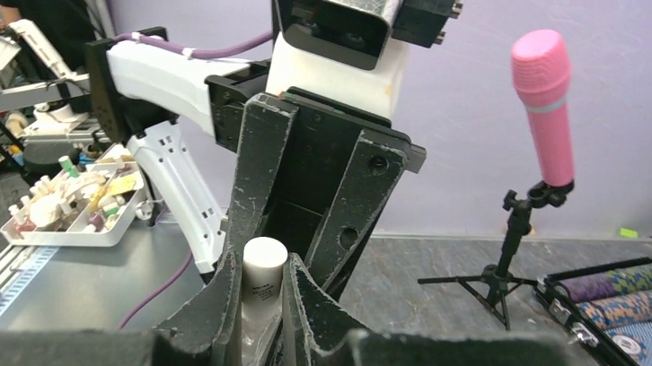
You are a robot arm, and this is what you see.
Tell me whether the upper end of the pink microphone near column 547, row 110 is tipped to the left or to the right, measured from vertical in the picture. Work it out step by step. Ends: upper column 534, row 31; lower column 560, row 186
Result: Left.
